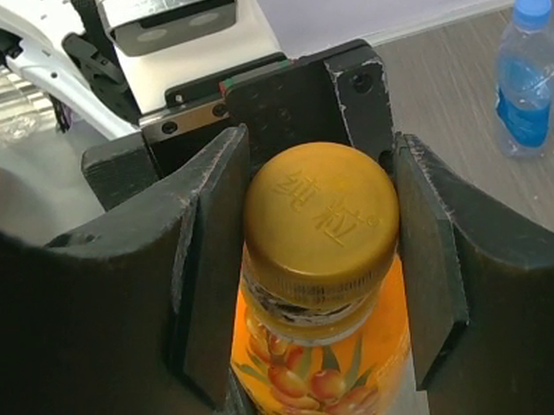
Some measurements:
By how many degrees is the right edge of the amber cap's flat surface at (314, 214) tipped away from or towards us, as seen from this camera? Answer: towards by 3 degrees
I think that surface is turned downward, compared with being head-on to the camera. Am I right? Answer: no
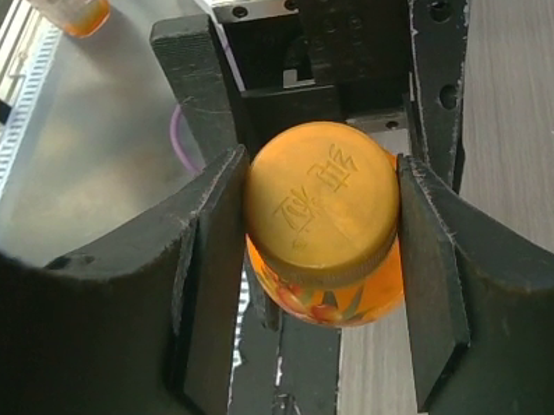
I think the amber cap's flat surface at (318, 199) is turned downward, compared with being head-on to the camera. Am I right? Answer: no
